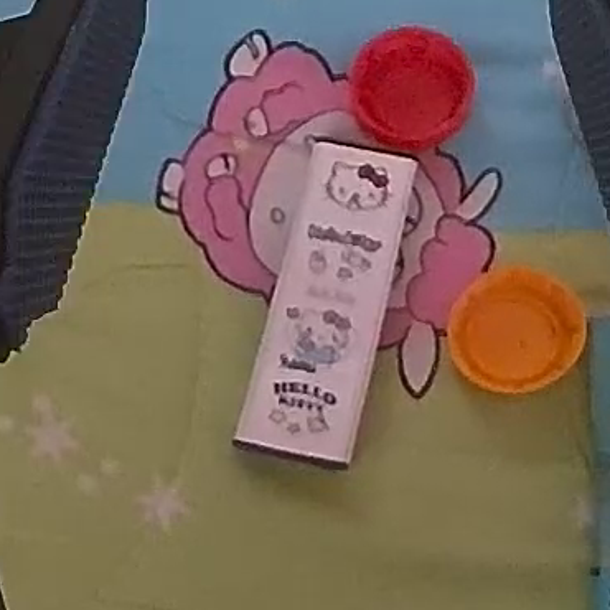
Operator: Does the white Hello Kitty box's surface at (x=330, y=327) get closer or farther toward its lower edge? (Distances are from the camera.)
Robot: closer
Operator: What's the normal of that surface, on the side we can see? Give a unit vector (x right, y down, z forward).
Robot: (0.01, -0.23, -0.97)
